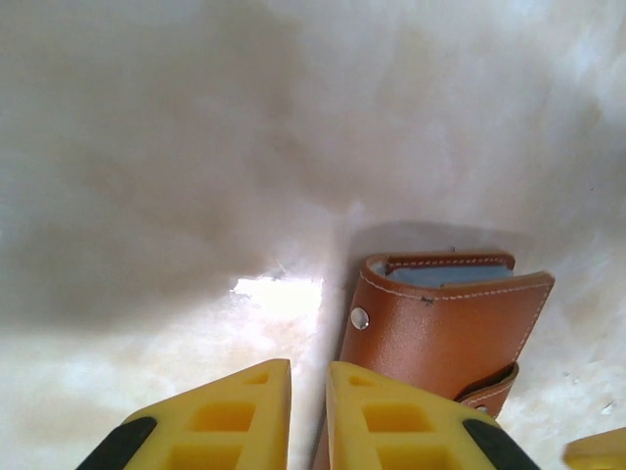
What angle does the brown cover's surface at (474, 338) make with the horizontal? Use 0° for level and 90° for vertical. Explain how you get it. Normal (right, down, forward): [0.44, 0.38, -0.81]
Up: [0.39, 0.37, -0.84]
Result: 3°
